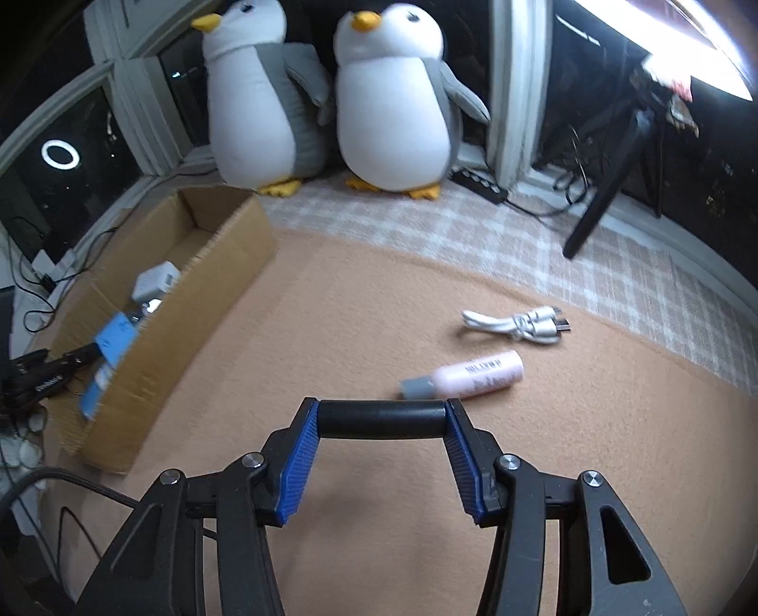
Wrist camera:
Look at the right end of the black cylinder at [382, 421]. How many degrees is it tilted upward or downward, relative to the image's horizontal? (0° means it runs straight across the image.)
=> 0°
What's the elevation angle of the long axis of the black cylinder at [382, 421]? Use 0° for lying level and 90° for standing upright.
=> 5°
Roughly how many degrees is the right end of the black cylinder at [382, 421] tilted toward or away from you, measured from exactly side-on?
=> 0°
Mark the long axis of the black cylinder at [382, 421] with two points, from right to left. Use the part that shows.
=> [447, 420] and [317, 419]
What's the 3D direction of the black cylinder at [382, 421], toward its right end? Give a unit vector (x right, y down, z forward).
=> [1.00, 0.00, -0.02]
